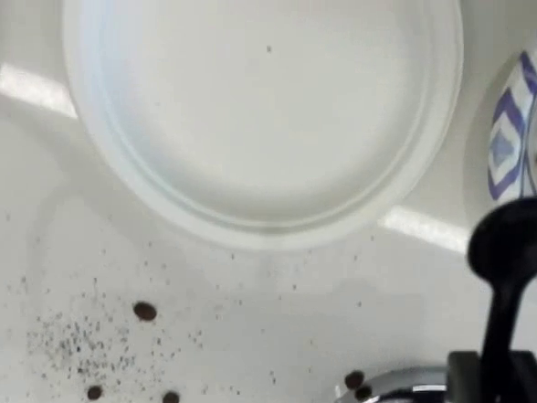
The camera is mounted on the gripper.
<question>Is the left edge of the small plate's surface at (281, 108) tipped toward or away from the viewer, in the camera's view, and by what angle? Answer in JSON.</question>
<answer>{"direction": "none", "degrees": 0}</answer>
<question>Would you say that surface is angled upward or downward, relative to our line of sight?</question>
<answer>down</answer>
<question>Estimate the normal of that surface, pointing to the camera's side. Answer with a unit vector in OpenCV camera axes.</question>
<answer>(-0.01, 0.29, -0.96)</answer>
